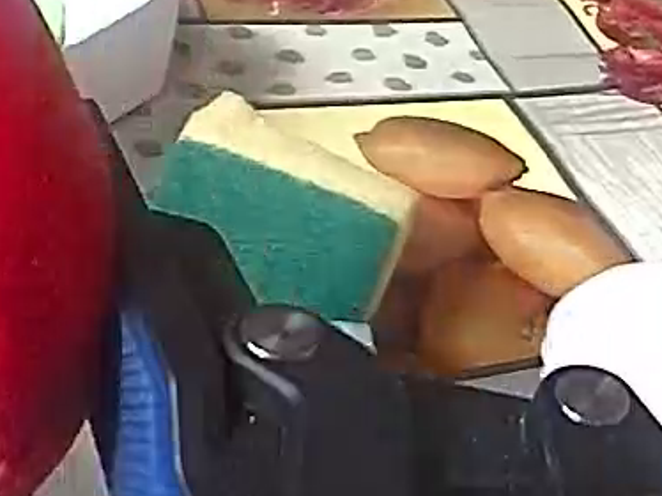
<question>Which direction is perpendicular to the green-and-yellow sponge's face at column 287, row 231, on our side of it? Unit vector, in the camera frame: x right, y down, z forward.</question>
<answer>x=-0.21, y=0.30, z=-0.93</answer>
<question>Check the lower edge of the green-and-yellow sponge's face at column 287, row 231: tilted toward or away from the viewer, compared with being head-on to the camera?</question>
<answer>Away.</answer>
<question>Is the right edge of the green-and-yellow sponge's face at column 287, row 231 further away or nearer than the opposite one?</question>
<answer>Nearer.</answer>
